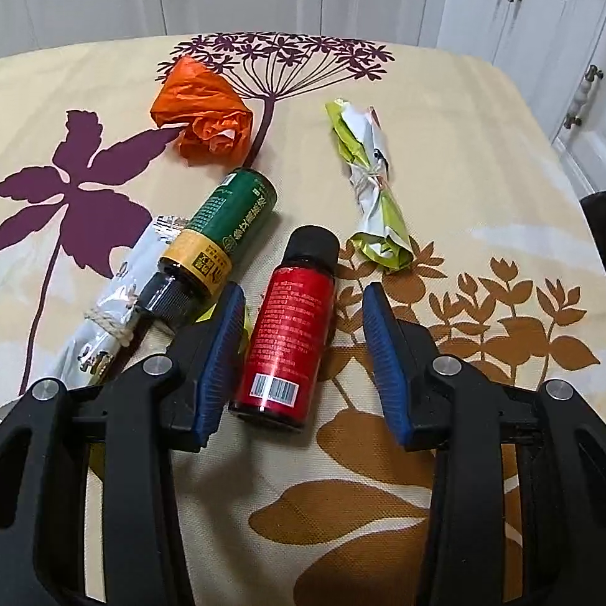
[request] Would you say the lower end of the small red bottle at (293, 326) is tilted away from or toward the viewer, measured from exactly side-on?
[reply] Toward the viewer
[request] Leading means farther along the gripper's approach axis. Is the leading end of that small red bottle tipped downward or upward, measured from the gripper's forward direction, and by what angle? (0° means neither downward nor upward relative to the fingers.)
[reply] Upward by 31 degrees
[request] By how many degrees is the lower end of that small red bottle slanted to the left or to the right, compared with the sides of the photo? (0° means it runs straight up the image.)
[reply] To the left by 14 degrees
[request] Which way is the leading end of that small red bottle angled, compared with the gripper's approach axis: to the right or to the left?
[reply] To the right
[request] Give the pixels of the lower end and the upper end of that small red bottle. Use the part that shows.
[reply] (268, 424) and (318, 227)
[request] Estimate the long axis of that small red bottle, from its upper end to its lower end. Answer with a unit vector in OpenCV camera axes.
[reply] x=-0.21, y=0.86, z=-0.47
